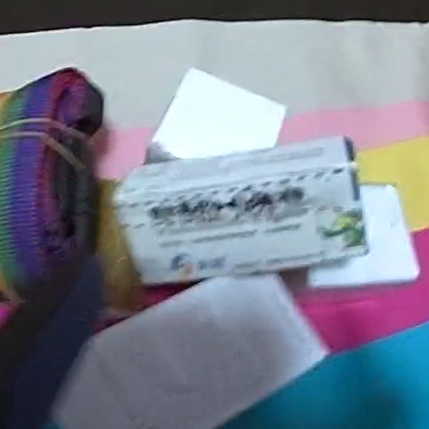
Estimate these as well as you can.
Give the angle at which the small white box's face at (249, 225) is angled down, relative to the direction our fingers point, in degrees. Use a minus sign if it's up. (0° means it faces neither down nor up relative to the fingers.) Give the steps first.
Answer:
Normal (right, down, forward): (-0.13, 0.52, -0.84)
Fingers: (0.12, -0.44, 0.89)
Result: 6
